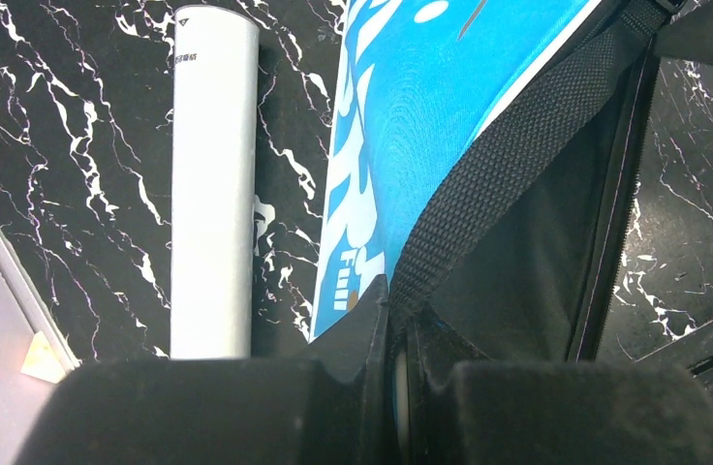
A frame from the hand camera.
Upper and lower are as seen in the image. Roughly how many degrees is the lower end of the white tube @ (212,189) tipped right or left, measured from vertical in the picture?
Left by 1 degree.
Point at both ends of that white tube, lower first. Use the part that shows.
(210,360) and (215,7)
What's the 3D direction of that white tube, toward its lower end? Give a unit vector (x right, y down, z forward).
(-0.04, 1.00, 0.09)
